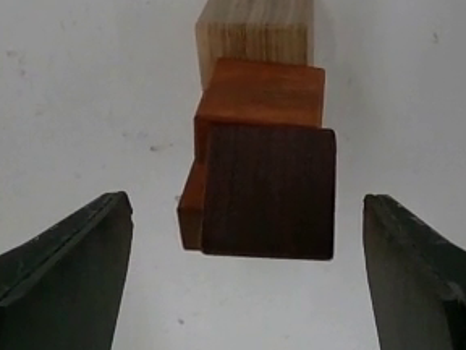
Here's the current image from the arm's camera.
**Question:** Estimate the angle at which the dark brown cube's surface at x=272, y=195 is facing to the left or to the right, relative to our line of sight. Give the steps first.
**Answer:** Normal (right, down, forward): x=-0.06, y=-0.03, z=-1.00
Result: 0°

